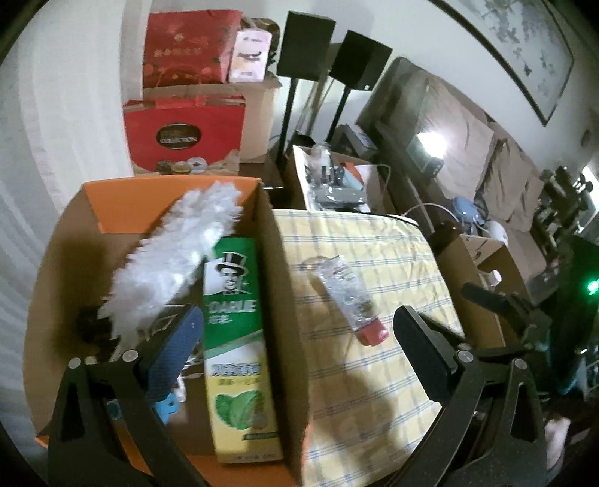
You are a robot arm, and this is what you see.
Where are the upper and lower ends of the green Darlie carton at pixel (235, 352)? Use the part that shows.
(230, 237) and (252, 462)

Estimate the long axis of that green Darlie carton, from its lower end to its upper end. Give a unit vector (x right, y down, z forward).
(-0.17, -0.81, 0.56)

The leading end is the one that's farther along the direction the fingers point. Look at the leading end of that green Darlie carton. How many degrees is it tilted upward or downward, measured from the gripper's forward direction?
Up by 39 degrees.

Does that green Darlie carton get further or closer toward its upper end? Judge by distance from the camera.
Further.

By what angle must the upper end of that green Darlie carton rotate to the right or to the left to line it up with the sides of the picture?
Turn it right by 6 degrees.

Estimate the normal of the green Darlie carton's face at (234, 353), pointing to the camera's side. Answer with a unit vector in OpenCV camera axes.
(0.19, -0.58, -0.79)

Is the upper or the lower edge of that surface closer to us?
Lower.

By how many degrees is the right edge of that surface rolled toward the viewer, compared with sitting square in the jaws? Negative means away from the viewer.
-9

